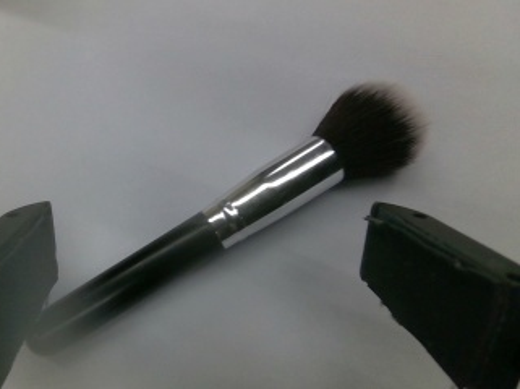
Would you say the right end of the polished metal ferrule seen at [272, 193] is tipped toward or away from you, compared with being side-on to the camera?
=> away
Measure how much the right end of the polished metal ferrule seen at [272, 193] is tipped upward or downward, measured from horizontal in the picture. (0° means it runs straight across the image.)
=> 32 deg up
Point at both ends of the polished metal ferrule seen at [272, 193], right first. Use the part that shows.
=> [335, 153] and [213, 230]
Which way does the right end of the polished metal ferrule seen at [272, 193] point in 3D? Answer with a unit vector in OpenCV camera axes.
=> (0.82, -0.53, 0.19)
